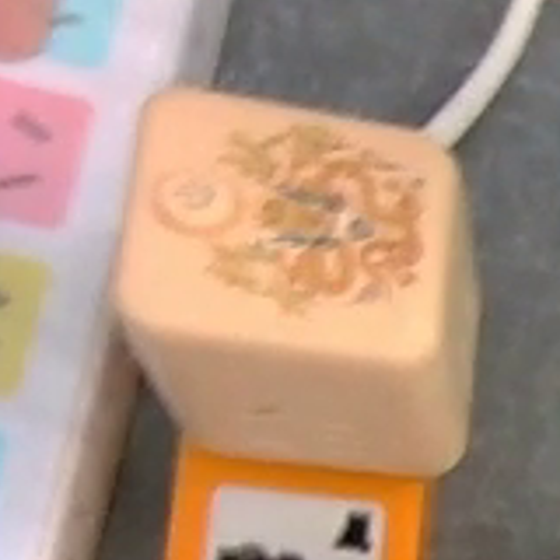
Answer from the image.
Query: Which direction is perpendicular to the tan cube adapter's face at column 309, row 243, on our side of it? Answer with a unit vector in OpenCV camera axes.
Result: [-0.13, -0.51, -0.85]
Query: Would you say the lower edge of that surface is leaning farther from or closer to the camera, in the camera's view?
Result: Closer
